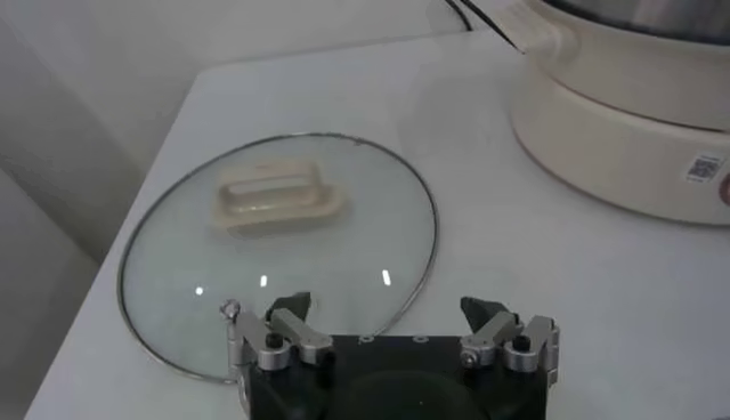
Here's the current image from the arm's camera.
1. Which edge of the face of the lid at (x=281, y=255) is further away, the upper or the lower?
The upper edge.
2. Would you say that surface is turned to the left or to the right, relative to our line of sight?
To the left.
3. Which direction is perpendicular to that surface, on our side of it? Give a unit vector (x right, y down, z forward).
[-0.09, -0.68, -0.73]
